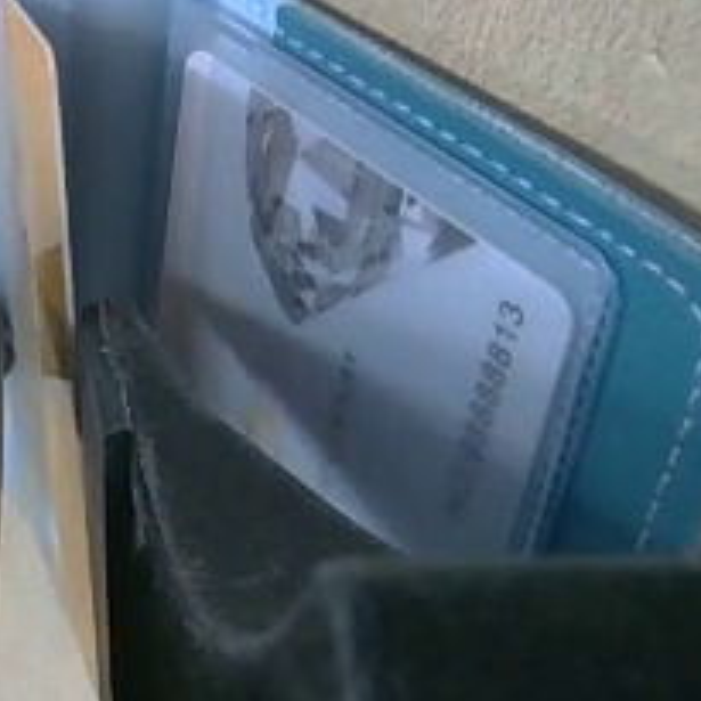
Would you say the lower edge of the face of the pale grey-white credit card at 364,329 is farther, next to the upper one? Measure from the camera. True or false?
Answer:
True
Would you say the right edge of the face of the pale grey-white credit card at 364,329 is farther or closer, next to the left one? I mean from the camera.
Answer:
Closer
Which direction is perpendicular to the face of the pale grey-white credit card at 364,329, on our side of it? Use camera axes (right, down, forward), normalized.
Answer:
[-0.74, 0.25, -0.63]
